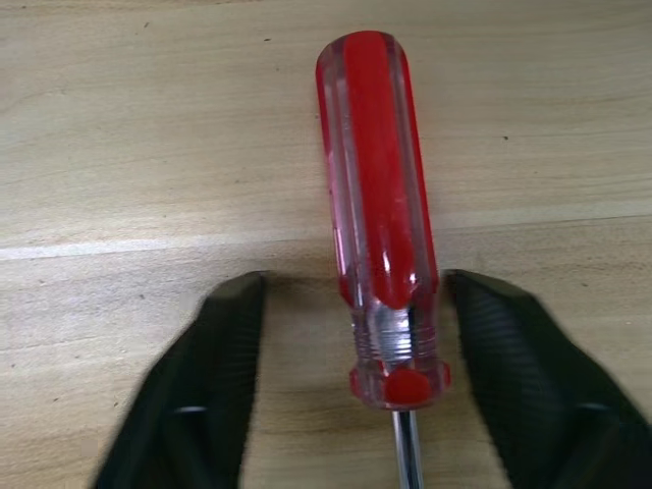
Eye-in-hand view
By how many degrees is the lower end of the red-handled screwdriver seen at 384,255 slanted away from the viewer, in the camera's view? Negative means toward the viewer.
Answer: -1
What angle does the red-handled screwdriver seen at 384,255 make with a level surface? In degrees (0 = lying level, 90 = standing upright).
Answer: 3 degrees
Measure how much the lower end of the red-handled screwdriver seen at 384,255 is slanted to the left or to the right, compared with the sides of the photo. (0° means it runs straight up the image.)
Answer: 8 degrees right
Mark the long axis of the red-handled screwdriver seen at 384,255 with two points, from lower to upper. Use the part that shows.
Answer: 415,487 and 353,33
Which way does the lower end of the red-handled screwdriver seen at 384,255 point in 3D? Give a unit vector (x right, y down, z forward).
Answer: [0.13, 0.99, -0.05]
